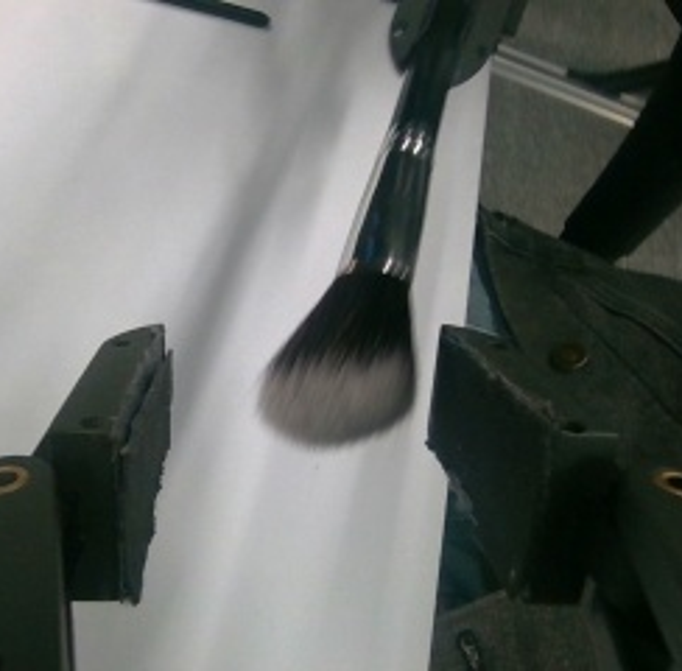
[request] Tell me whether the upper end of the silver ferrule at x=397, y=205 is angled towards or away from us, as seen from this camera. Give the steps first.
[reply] Ends: upper x=417, y=124; lower x=378, y=281
Axis, lower to upper (right, down, forward): (0.23, -0.87, 0.44)
Result: Away.
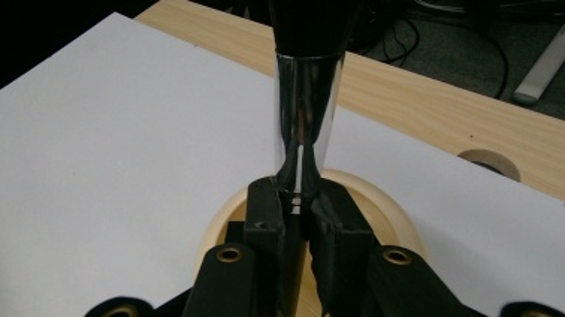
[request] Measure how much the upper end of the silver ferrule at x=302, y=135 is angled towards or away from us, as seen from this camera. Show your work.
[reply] Ends: upper x=310, y=52; lower x=294, y=213
Axis, lower to upper (right, down, forward): (0.05, -0.83, -0.56)
Result: Towards by 32°.
